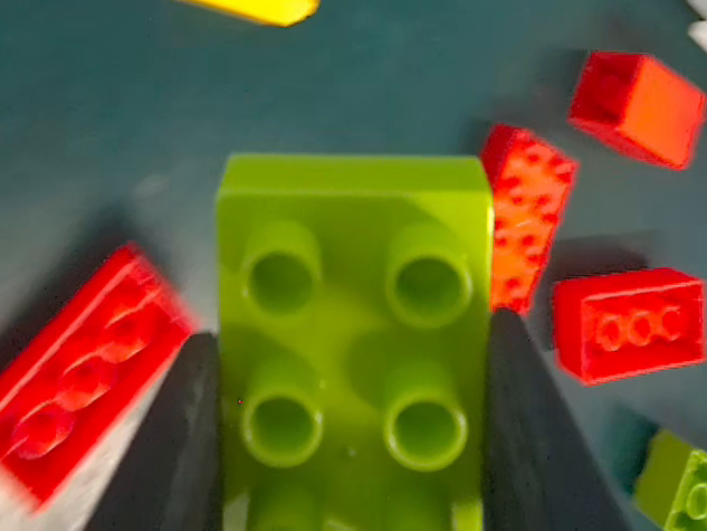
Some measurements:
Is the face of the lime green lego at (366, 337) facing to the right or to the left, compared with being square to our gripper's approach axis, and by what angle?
4 degrees left

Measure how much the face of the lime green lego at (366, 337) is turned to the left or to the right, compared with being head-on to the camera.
0 degrees

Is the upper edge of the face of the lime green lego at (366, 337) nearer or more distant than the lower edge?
nearer

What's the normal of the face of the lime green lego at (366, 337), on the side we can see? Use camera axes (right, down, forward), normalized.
x=-0.02, y=0.40, z=-0.92

